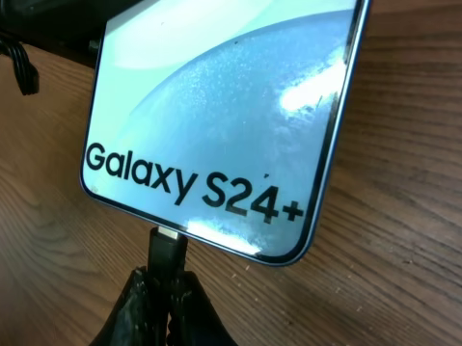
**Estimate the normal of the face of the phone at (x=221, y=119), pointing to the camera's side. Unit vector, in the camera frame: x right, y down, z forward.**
[-0.35, -0.03, -0.94]

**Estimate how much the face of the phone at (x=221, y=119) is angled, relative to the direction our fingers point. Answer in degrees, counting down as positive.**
-27

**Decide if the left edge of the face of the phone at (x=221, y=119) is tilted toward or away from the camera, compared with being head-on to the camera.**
Away.

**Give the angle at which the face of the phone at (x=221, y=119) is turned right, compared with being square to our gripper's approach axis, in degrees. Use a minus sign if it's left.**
-33

